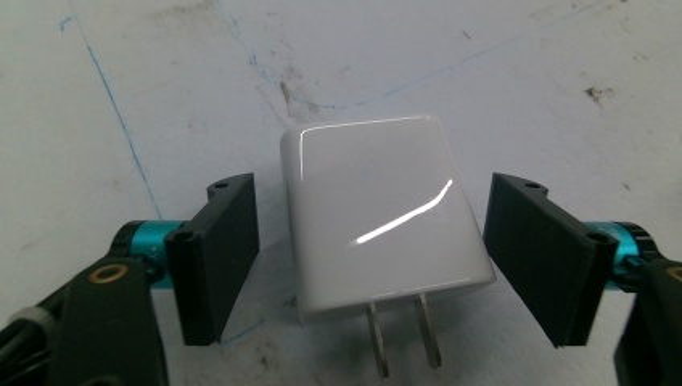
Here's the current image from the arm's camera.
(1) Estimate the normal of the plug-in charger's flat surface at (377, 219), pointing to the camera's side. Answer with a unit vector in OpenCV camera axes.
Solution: (0.01, -0.43, -0.90)
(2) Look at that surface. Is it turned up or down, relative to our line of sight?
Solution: Up
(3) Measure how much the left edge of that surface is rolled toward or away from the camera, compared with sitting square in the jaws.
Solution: Toward by 1°
